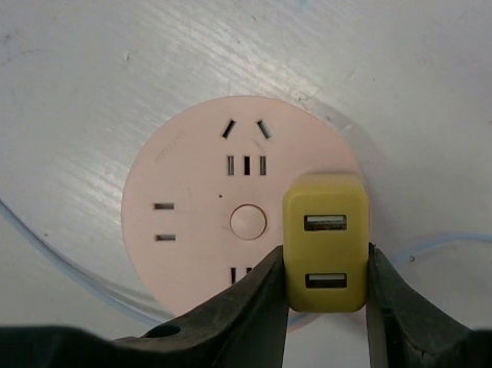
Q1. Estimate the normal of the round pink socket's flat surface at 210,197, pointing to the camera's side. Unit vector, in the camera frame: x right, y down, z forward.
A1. x=-0.18, y=0.10, z=-0.98

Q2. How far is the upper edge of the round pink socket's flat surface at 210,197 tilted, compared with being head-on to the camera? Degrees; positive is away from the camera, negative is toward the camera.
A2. -8

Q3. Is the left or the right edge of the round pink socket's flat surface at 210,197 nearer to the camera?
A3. right

